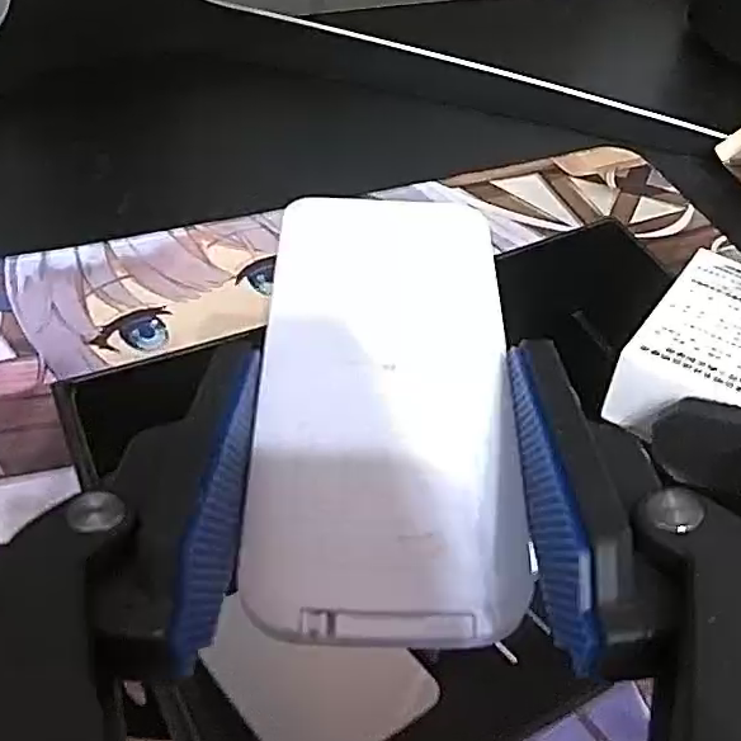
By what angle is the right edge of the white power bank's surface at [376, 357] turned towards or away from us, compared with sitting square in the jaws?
1° away from us
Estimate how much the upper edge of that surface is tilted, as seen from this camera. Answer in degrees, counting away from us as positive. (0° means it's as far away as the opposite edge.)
36
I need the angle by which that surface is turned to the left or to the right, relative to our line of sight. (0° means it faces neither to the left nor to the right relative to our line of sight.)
1° to the right
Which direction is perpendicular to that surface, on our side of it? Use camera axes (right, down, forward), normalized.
(0.01, -0.58, -0.82)
